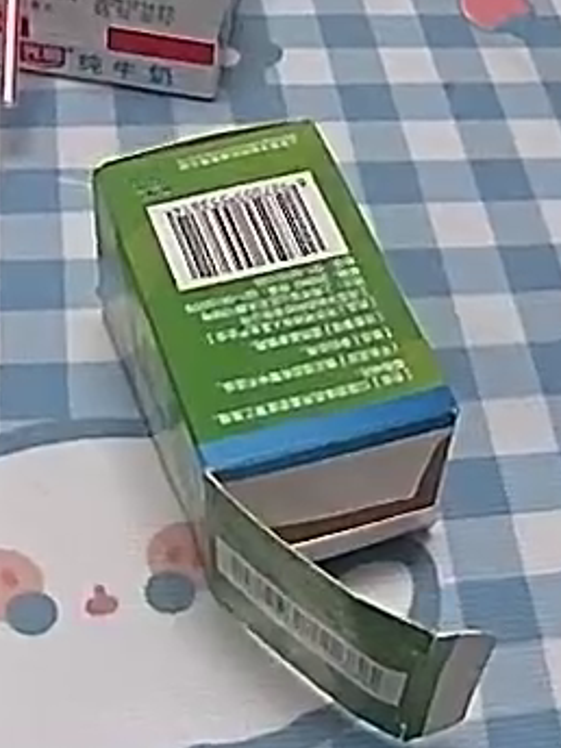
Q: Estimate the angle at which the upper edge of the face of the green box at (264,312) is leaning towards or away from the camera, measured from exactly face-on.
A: Away by 37°
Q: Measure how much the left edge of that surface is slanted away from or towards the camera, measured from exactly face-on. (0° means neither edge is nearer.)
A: Towards by 6°
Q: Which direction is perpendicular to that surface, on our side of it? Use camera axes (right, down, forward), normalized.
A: [0.10, -0.56, -0.82]
